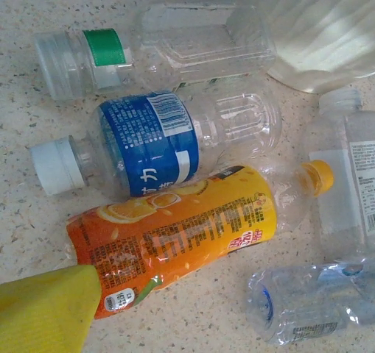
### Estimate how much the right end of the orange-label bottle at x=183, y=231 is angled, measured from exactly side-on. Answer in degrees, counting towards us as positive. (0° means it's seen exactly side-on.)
-18

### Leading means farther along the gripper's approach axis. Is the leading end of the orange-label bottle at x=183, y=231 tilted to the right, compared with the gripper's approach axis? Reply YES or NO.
YES

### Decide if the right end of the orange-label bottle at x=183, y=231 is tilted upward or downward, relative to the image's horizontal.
upward

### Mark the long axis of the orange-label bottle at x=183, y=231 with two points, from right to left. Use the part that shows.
x=271, y=192 and x=80, y=275

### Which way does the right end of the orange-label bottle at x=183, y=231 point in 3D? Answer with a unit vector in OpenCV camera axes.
[0.89, -0.30, 0.35]

